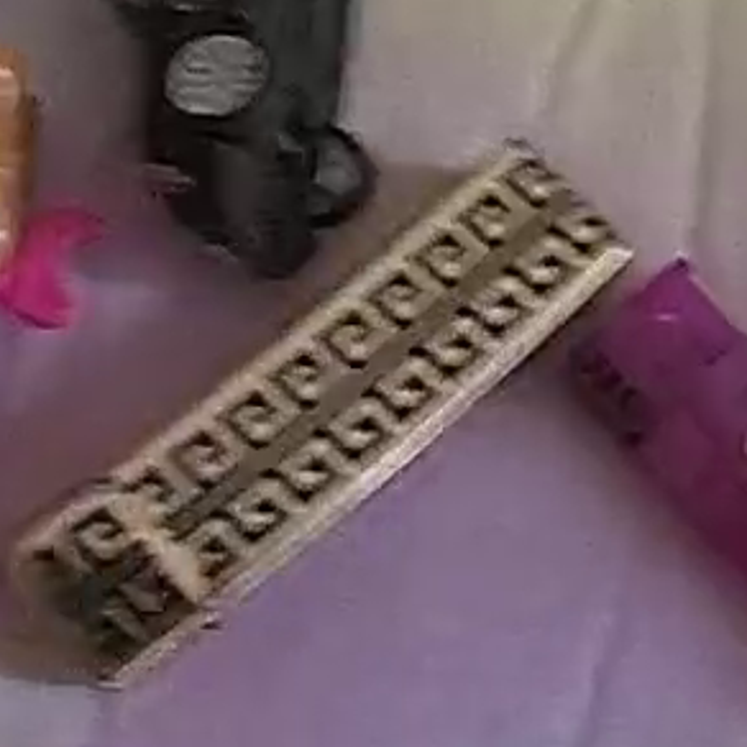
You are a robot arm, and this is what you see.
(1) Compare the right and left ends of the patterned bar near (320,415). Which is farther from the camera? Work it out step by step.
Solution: Ends: left (55,629); right (572,184)
Axis, right to left (right, down, forward): (-0.72, 0.67, -0.21)
Result: right
